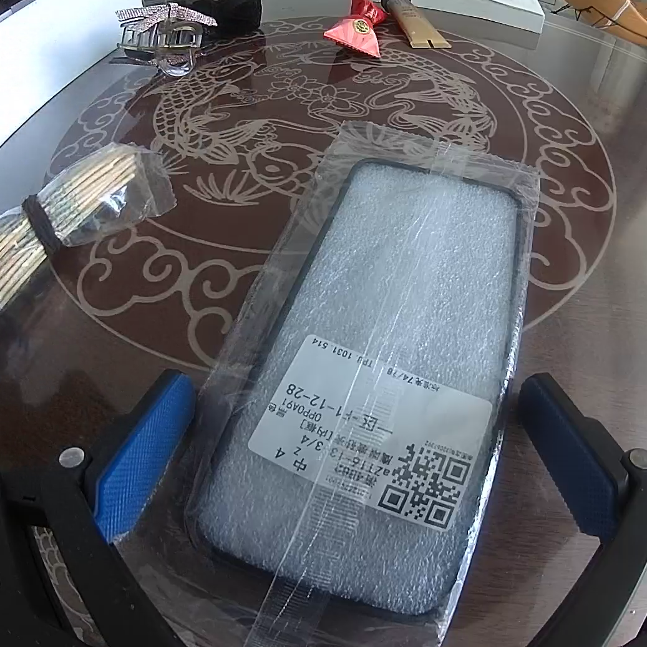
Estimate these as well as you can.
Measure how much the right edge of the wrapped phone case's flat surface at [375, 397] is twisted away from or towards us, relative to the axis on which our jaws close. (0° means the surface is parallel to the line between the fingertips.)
0°

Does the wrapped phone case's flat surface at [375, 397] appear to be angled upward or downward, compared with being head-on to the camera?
up

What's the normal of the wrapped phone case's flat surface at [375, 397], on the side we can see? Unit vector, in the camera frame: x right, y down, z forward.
x=-0.07, y=-0.45, z=-0.89

